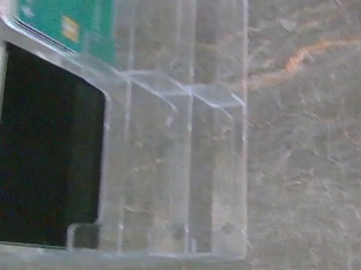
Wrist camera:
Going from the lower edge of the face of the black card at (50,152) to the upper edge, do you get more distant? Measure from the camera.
yep
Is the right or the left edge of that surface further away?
the right edge
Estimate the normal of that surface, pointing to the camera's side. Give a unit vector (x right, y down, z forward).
x=0.77, y=-0.21, z=-0.60
